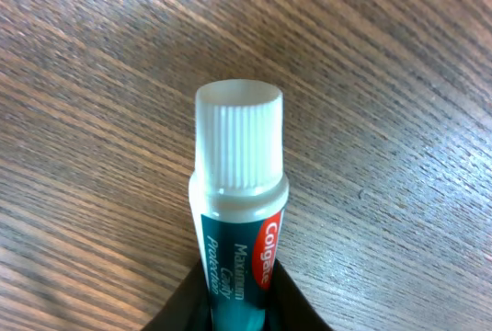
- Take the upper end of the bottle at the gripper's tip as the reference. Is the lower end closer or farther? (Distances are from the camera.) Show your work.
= Ends: lower <238, 330>; upper <237, 79>
Axis, upper to lower (right, down, forward): [0.00, 0.95, 0.31]
Result: farther
